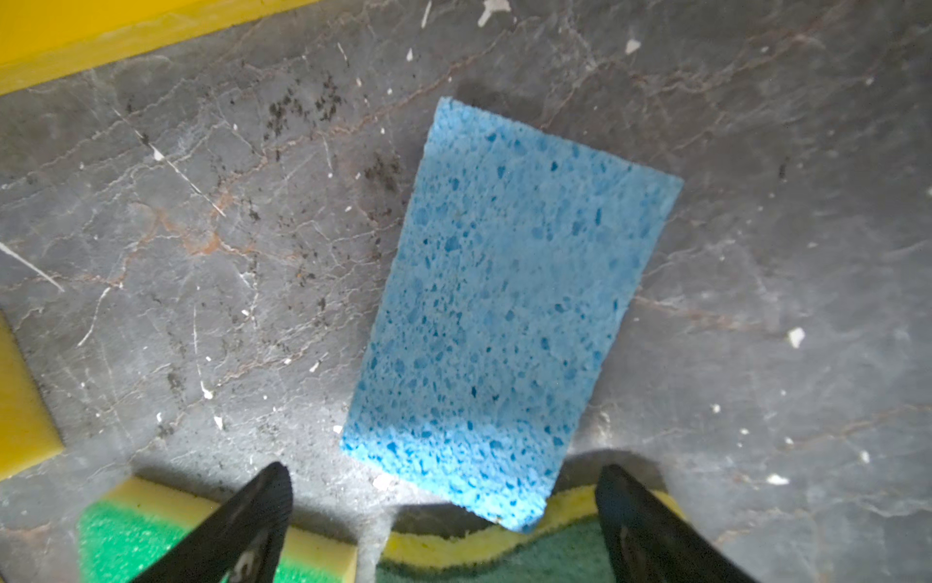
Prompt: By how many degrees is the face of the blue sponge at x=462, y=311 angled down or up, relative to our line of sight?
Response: Down by 11°

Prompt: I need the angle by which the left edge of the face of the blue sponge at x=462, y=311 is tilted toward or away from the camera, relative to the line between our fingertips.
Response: Away by 9°

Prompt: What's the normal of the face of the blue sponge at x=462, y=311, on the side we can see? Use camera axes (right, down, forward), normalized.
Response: x=-0.08, y=0.13, z=-0.99

